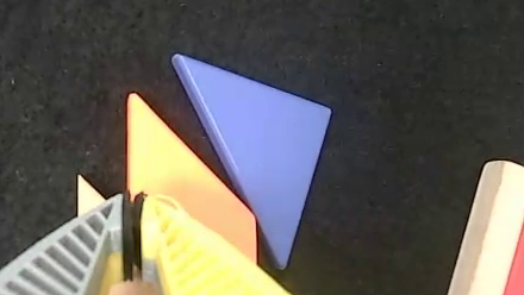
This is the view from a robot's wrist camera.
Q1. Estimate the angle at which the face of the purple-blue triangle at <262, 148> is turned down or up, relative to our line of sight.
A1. Up by 4°.

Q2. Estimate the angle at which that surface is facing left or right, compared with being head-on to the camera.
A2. Right by 16°.

